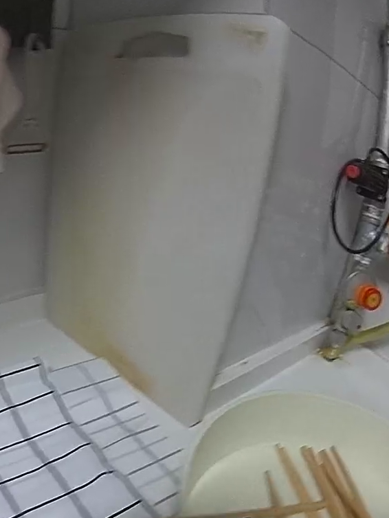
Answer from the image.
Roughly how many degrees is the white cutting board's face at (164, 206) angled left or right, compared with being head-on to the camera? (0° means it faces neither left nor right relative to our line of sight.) Left by 42°.
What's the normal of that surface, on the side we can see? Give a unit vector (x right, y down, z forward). x=-0.61, y=0.09, z=-0.78
